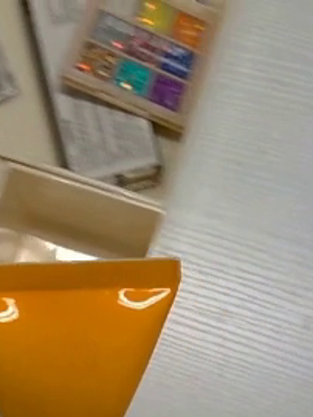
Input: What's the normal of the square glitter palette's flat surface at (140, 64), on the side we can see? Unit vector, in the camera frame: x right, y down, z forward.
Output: (0.18, -0.26, -0.95)
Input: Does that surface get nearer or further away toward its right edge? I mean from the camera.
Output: Further away
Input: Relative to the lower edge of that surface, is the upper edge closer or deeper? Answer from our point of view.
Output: Deeper
